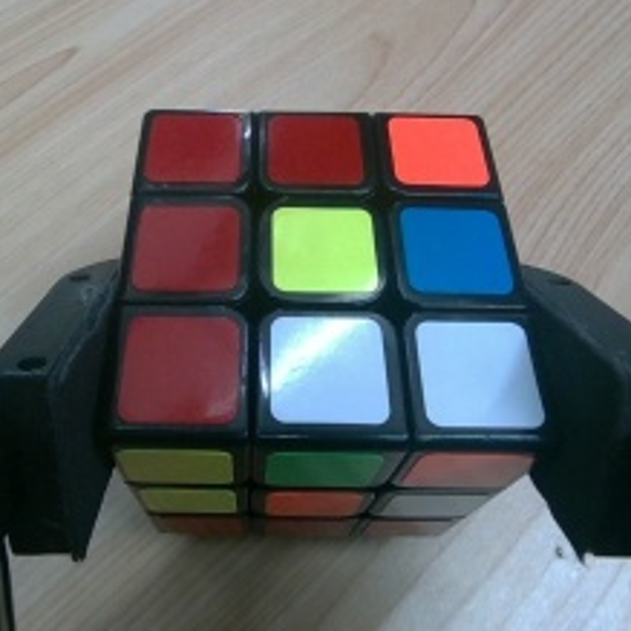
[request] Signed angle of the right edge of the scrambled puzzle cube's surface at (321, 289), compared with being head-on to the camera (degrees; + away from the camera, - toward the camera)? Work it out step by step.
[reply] Normal (right, down, forward): x=0.10, y=-0.42, z=-0.90
Result: 7
